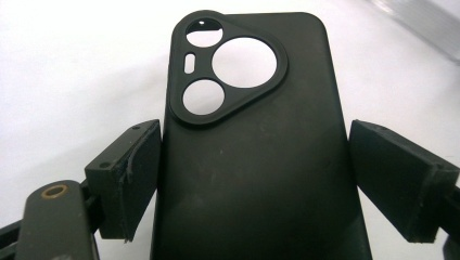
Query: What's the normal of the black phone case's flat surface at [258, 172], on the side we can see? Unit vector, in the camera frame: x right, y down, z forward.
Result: (0.02, -0.34, -0.94)
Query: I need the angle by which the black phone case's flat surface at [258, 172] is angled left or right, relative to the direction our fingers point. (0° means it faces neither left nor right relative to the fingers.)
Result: right by 2 deg
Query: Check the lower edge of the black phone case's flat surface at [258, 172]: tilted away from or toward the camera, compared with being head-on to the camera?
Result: toward the camera
